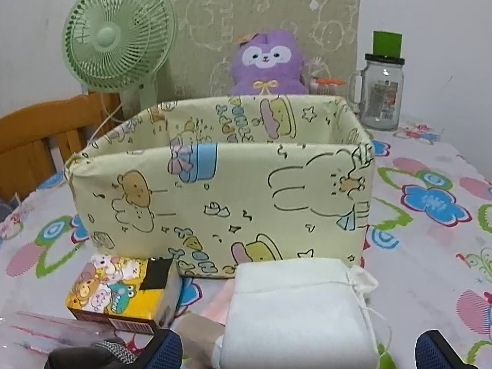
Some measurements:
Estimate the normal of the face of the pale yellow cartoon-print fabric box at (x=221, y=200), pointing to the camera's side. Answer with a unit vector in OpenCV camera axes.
x=-0.14, y=0.47, z=-0.87
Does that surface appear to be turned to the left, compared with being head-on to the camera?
yes
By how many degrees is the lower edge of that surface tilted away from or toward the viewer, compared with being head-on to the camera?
away from the viewer by 32 degrees
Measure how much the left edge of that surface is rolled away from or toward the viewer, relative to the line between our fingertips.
0 degrees
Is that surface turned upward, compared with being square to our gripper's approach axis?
no
